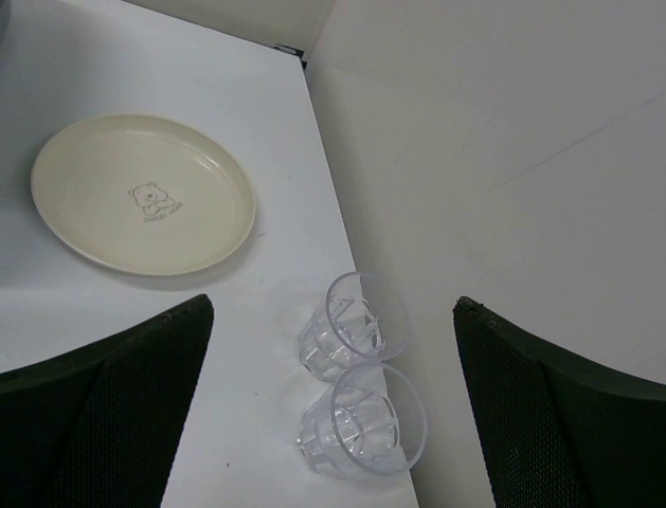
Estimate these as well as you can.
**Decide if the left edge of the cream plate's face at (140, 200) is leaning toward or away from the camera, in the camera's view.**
toward

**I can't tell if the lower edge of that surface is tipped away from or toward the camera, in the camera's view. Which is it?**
toward

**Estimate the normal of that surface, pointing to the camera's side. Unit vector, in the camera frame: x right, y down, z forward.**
[0.44, -0.52, -0.73]

